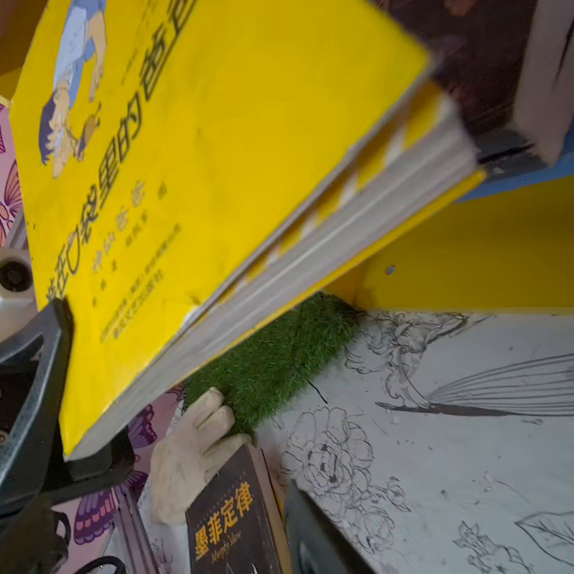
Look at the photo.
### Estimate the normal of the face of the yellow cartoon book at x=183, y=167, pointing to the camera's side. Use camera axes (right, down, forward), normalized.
x=-0.58, y=-0.15, z=-0.81

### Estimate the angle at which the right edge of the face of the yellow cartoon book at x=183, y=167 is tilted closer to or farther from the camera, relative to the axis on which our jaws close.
54° closer.

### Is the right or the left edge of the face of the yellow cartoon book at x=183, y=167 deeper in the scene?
Left.

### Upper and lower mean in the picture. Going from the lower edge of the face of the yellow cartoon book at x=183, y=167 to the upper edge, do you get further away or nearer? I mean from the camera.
Further away.

